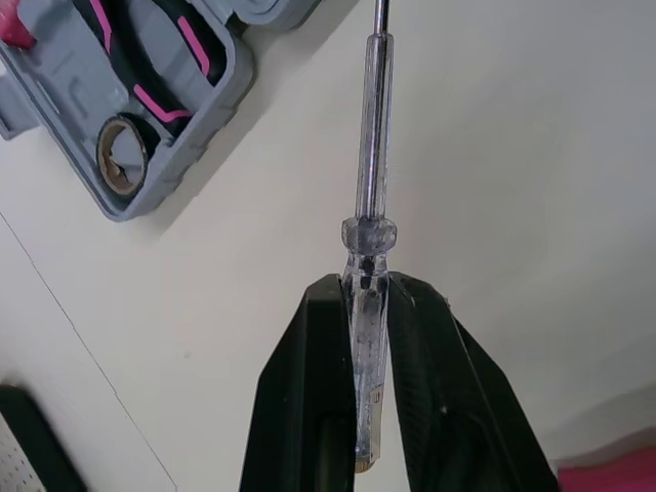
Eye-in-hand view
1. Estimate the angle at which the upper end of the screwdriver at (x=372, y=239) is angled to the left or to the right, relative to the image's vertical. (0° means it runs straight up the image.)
to the right by 1°
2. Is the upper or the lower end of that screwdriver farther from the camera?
the lower end
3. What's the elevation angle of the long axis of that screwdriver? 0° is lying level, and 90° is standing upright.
6°
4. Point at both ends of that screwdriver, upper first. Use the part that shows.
(x=375, y=0) and (x=367, y=472)
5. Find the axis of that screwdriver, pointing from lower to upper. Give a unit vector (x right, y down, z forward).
[0.00, -0.99, -0.13]
